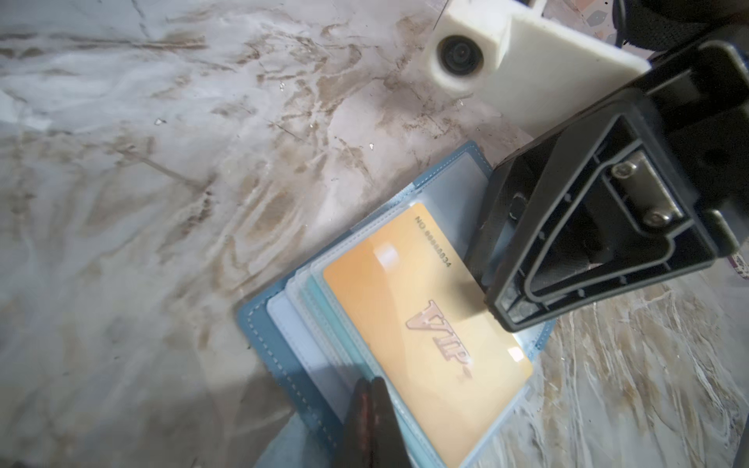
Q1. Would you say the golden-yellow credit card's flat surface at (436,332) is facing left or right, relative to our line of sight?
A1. right

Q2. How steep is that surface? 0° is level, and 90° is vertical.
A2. 9 deg

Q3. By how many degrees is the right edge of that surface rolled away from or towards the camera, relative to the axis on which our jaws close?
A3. away by 15 deg

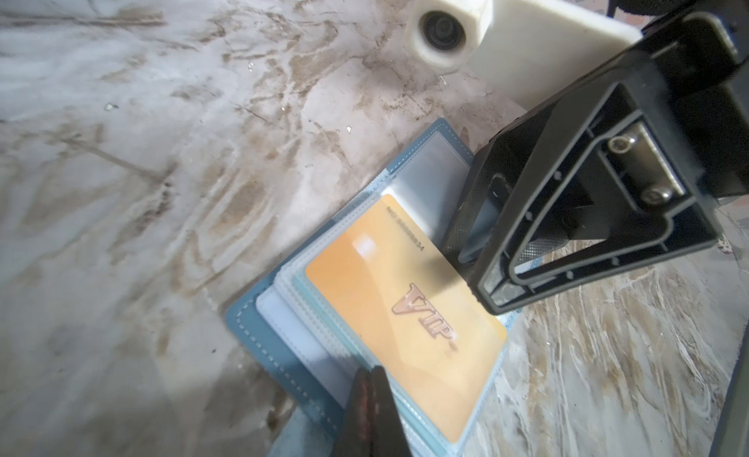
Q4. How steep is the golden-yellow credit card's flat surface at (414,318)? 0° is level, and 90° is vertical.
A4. 3 deg

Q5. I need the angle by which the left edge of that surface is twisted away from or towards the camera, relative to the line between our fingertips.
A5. towards by 21 deg

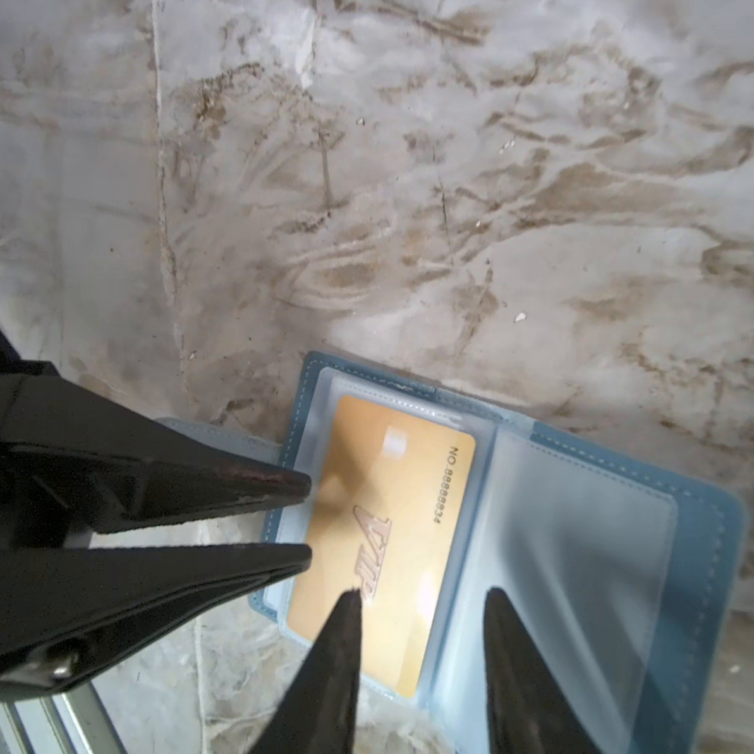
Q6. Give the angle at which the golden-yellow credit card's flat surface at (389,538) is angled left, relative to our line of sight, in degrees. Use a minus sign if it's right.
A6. 25

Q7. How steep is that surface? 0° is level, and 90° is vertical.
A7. 1 deg

